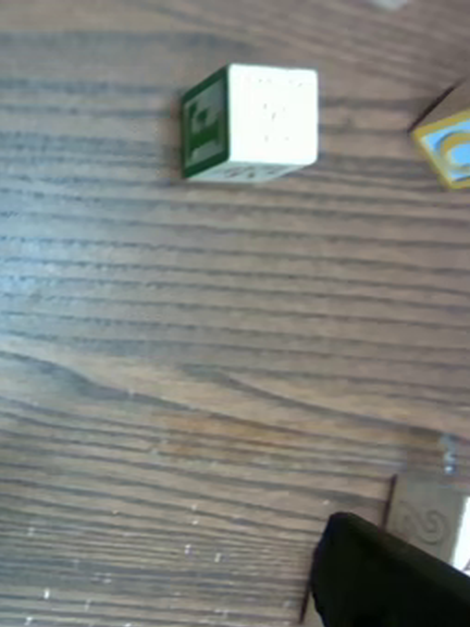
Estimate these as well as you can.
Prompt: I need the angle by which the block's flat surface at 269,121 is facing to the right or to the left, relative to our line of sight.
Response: Right by 36 deg

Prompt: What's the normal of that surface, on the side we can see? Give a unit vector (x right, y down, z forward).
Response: (0.54, 0.02, -0.84)

